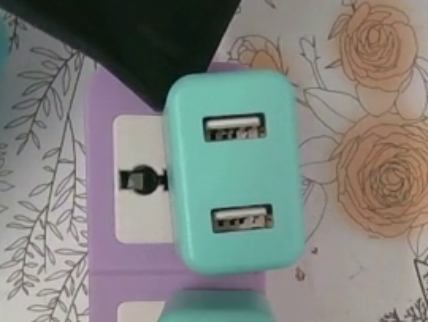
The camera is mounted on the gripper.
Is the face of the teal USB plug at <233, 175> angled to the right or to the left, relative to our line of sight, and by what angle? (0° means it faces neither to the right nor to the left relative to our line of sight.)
to the right by 7 degrees

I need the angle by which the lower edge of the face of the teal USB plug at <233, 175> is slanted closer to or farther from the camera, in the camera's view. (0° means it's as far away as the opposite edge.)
closer to the camera by 2 degrees

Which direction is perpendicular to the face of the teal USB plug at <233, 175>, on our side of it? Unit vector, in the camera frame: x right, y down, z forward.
[0.09, -0.05, -0.99]

